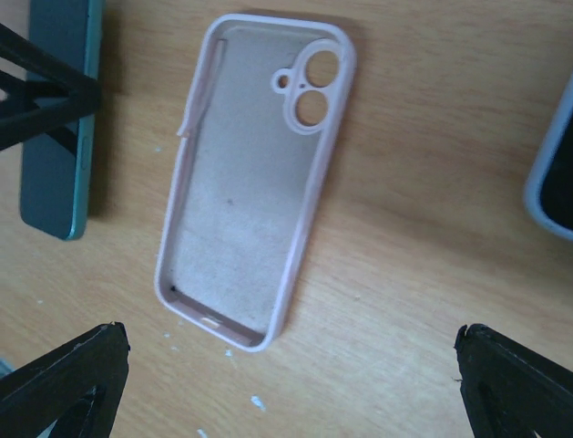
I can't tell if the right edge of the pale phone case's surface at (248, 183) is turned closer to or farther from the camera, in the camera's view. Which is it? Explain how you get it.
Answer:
Normal (right, down, forward): [-0.41, 0.07, -0.91]
Result: closer
